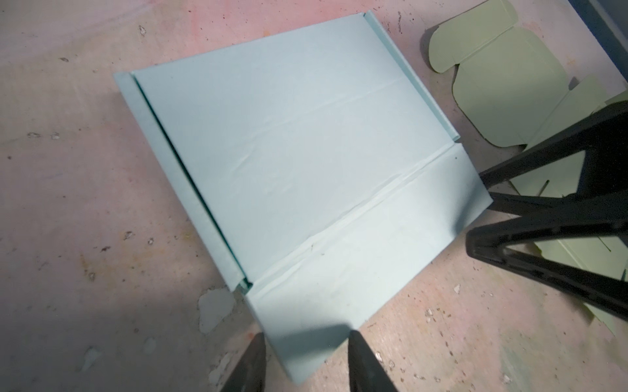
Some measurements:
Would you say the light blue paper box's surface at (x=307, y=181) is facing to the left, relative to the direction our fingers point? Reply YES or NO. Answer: NO
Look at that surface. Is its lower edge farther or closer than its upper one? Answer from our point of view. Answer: Closer.
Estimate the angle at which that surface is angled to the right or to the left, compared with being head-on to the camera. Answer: To the right by 16°.
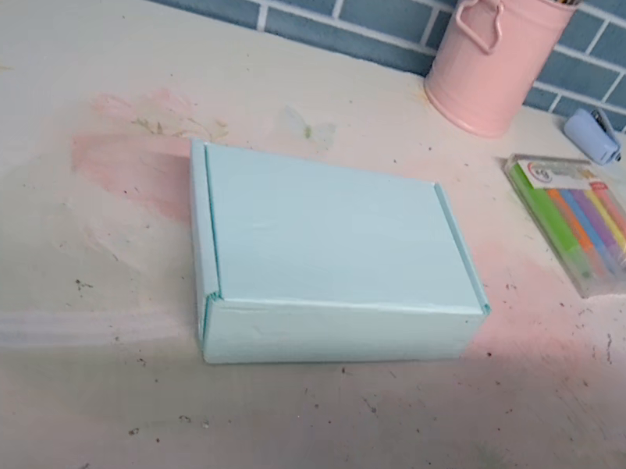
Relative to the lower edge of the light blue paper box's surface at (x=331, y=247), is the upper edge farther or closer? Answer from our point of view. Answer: Farther.
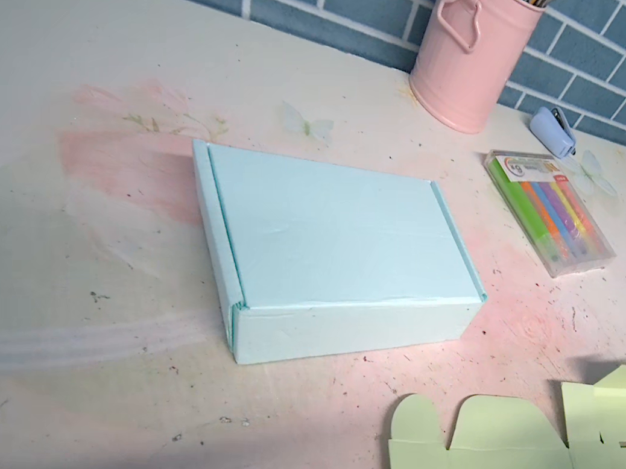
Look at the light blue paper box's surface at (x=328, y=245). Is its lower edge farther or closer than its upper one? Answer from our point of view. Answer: Closer.
